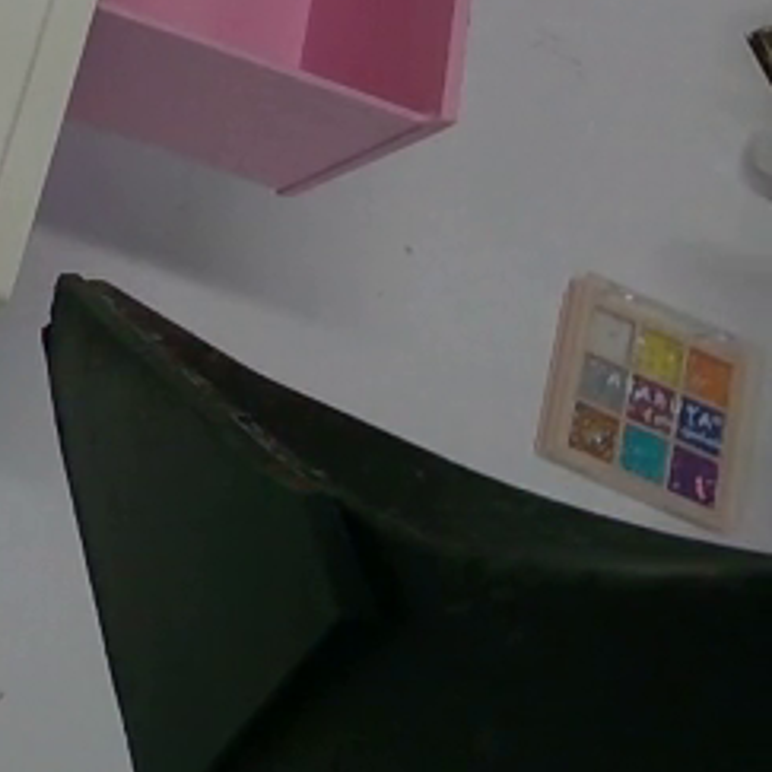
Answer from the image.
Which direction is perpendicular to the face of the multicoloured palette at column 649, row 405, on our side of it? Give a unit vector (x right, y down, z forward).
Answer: (0.53, -0.15, -0.83)
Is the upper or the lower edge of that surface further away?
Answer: Upper.
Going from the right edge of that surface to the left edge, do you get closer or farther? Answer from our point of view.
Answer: Closer.
